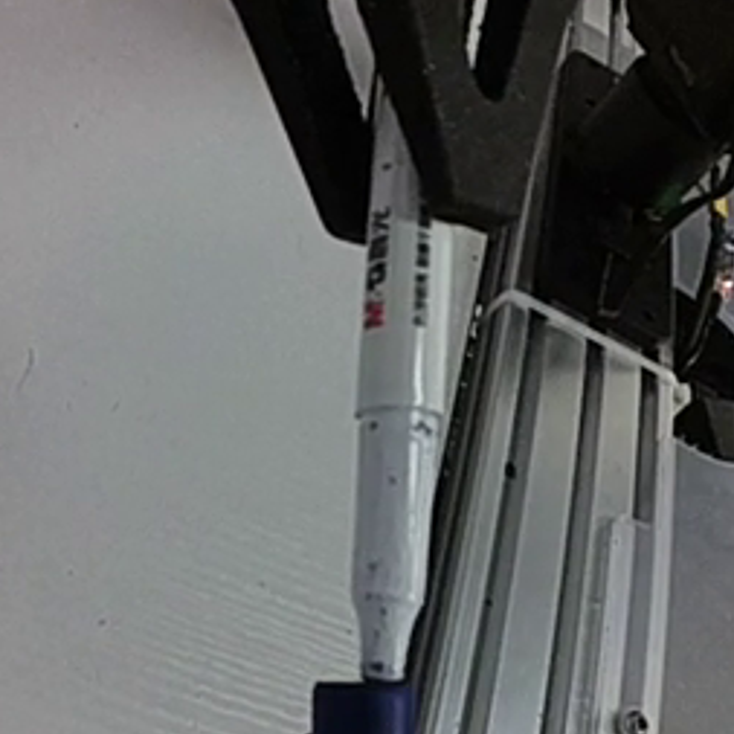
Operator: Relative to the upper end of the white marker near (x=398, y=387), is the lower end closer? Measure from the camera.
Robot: yes
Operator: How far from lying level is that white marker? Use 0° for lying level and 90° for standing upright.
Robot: 19 degrees
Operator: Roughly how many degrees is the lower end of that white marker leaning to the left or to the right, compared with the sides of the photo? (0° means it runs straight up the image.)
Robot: 2 degrees left
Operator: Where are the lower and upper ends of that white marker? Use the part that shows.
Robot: (x=389, y=680) and (x=406, y=94)
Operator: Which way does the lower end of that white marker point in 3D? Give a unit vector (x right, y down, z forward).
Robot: (-0.04, 0.97, -0.25)
